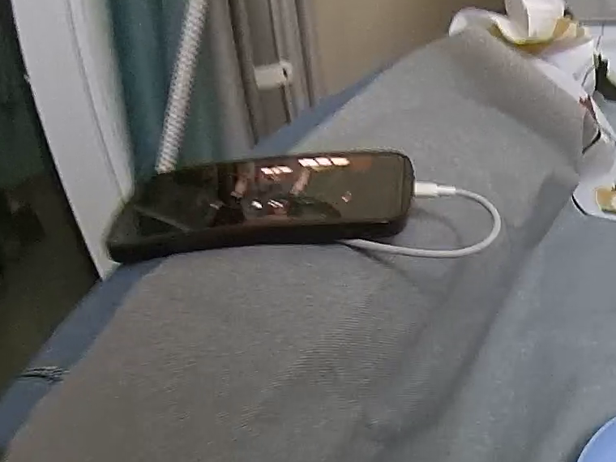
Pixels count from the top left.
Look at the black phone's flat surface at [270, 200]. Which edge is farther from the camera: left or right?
left
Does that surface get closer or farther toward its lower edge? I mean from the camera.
closer
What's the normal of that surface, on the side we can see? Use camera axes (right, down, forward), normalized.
(-0.10, -0.81, -0.58)
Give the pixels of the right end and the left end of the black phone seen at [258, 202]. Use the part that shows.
[415, 192] and [105, 228]
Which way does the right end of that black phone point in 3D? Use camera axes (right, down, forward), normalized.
(0.99, -0.04, -0.11)
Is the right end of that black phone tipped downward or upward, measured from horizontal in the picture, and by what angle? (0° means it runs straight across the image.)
7° up
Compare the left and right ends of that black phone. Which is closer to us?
right
